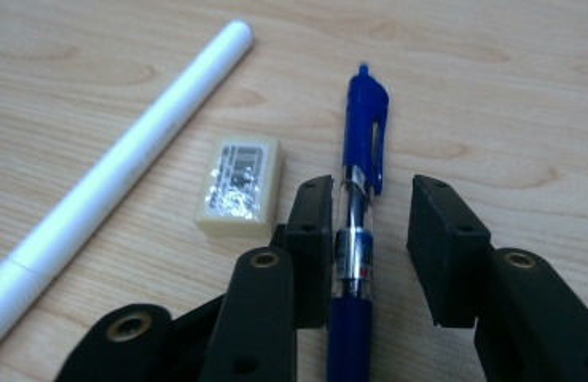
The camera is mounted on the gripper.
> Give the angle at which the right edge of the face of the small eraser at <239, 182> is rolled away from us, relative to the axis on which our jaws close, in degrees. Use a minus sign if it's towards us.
0
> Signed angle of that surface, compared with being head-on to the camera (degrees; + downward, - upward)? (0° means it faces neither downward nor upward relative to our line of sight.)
-29
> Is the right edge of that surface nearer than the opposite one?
Yes.
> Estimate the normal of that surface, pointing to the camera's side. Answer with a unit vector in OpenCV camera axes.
x=-0.10, y=-0.45, z=-0.89
